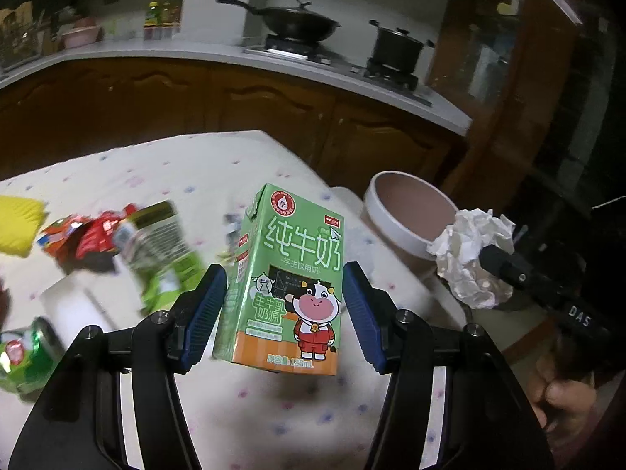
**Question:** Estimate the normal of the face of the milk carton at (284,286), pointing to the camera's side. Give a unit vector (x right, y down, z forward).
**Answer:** x=0.50, y=-0.45, z=-0.74

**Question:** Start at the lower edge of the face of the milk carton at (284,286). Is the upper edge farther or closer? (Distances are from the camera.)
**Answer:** farther

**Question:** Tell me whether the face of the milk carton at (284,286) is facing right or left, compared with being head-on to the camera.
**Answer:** right

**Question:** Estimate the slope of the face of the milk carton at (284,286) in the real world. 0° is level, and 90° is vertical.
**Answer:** 19 deg

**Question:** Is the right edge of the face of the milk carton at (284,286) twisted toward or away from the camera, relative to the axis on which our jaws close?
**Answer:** away

